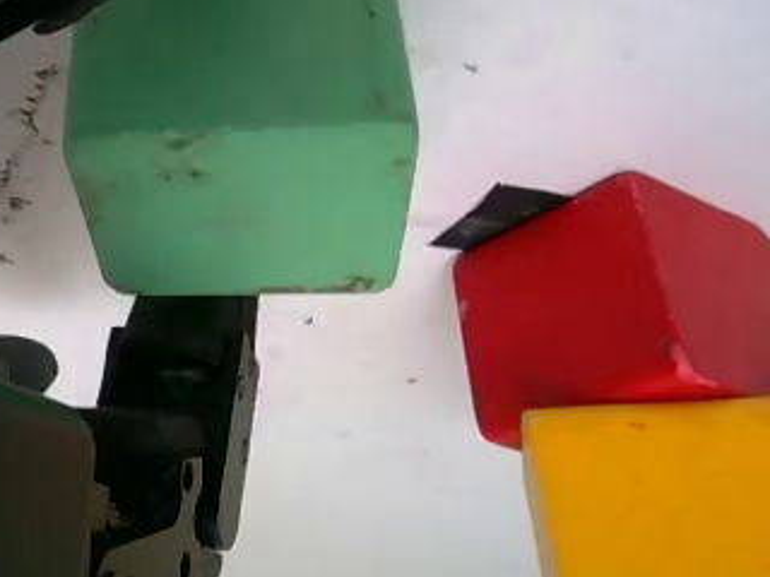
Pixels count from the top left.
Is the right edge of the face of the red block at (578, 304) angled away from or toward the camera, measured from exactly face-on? Toward the camera.
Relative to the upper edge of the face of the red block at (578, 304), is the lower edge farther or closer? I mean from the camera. Closer.
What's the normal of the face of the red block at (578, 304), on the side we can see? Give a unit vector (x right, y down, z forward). (-0.72, -0.30, -0.63)
